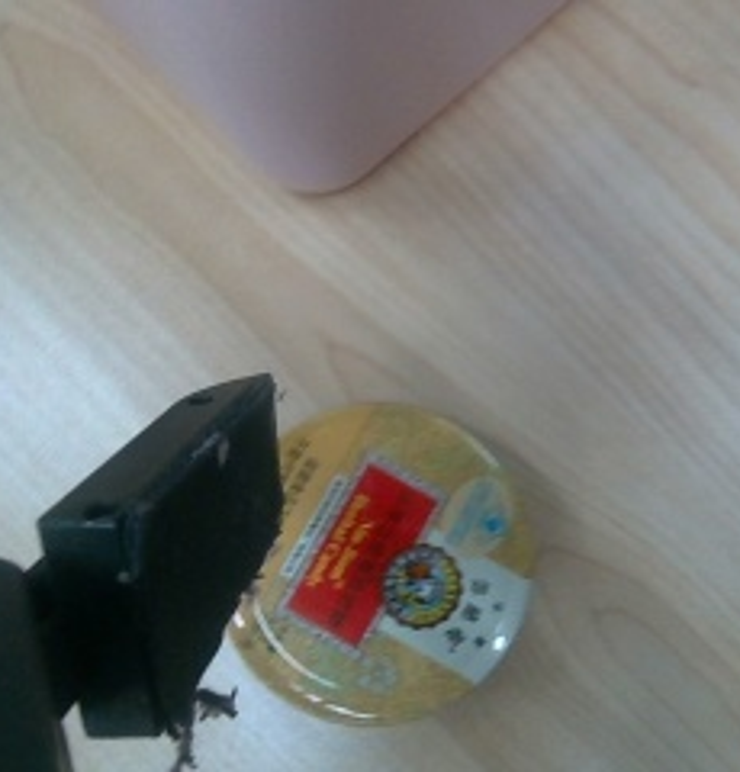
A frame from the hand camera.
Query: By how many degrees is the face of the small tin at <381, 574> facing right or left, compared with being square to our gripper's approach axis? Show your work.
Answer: Normal (right, down, forward): [-0.09, -0.18, -0.98]
Fingers: [0.15, -0.31, 0.94]
Result: 4° right
